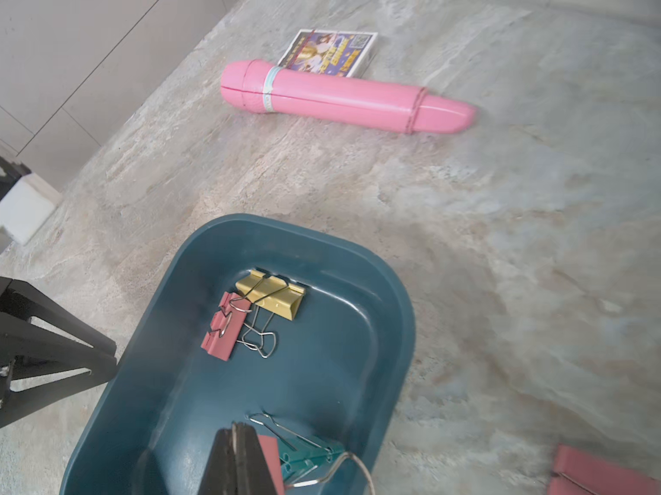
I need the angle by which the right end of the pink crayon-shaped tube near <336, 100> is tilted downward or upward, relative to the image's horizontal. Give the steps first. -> Ends: right <471, 123>; left <221, 81>
Result: 10 degrees down
